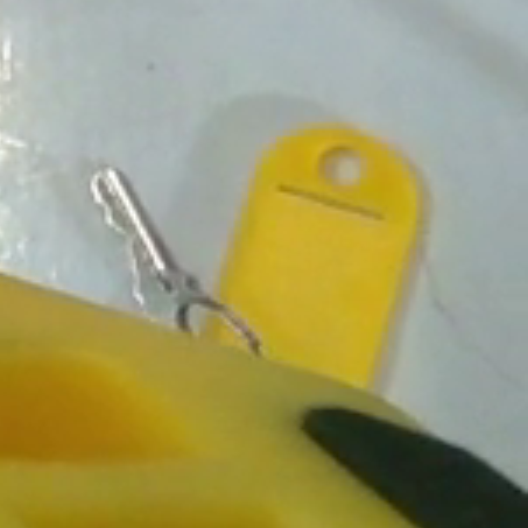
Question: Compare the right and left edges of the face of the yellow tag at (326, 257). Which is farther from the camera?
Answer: The left edge.

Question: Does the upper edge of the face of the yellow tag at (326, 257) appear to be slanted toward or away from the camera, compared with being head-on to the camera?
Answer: Away.

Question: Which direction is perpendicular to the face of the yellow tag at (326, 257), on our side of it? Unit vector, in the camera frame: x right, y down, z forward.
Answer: x=-0.34, y=-0.29, z=-0.89

